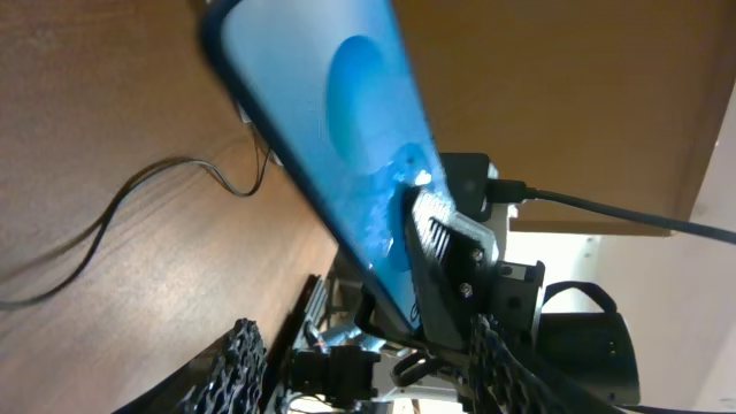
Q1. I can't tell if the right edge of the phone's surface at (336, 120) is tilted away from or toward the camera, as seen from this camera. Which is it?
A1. Away.

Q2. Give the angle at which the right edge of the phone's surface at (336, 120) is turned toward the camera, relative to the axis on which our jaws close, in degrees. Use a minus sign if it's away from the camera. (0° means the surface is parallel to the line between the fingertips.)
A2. -55

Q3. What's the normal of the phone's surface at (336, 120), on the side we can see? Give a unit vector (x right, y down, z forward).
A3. [0.81, 0.18, -0.55]

